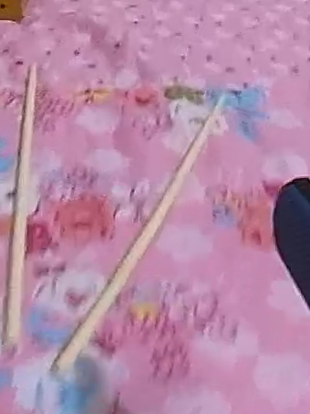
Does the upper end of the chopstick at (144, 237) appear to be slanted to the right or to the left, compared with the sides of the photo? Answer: right
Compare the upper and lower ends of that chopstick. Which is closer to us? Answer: lower
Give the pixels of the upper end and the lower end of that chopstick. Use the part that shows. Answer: (222, 96) and (57, 371)
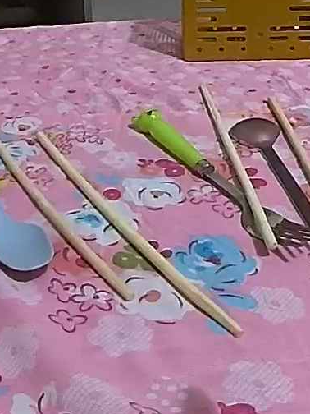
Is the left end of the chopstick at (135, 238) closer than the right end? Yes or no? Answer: no
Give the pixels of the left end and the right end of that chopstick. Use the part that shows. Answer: (36, 134) and (238, 336)
